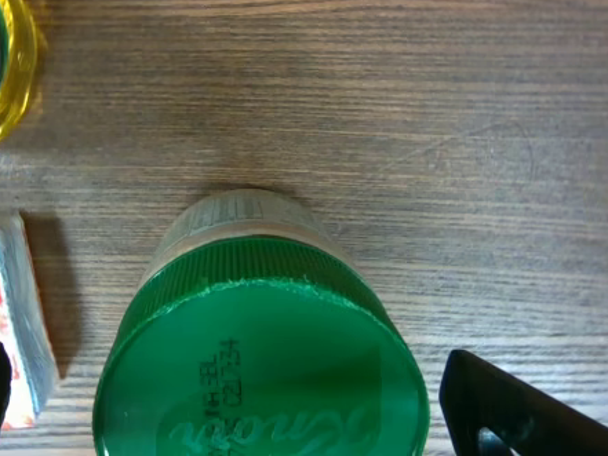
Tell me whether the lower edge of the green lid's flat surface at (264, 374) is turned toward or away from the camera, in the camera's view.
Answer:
Away
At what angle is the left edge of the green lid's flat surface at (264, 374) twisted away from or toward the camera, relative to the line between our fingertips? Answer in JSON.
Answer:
{"direction": "away", "degrees": 1}
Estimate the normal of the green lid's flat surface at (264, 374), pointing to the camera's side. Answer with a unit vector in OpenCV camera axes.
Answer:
(0.15, 0.22, -0.96)
